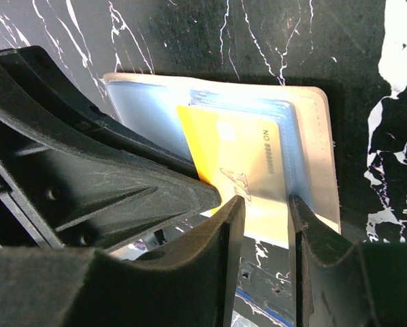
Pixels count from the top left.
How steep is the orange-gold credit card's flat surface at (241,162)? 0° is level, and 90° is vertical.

6 deg

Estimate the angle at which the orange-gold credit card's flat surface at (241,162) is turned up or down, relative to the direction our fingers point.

up by 12 deg

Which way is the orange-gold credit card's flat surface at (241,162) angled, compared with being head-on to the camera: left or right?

left

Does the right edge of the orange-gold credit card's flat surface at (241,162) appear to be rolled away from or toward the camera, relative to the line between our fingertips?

toward the camera

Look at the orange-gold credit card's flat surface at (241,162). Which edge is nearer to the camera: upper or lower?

the upper edge

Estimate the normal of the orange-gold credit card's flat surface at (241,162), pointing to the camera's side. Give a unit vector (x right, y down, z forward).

[-0.63, 0.53, -0.57]

